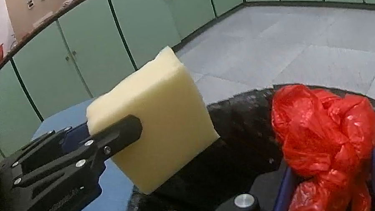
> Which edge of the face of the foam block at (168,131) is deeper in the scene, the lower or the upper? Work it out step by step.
Normal (right, down, forward): [0.35, 0.41, -0.84]
Result: Lower
